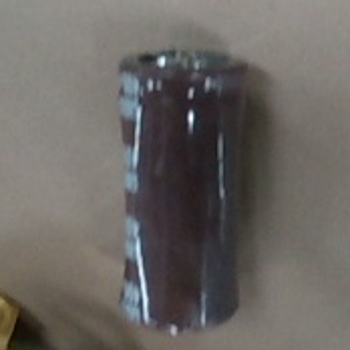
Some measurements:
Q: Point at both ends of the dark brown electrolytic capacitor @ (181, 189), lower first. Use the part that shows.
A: (180, 331) and (182, 51)
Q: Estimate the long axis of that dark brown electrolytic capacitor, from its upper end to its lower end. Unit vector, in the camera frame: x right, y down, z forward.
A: (0.00, 0.96, 0.27)
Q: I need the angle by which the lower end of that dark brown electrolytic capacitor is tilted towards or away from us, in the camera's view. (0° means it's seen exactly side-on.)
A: away by 17 degrees
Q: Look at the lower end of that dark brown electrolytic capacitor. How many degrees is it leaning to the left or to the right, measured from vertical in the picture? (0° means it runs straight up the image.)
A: 0 degrees
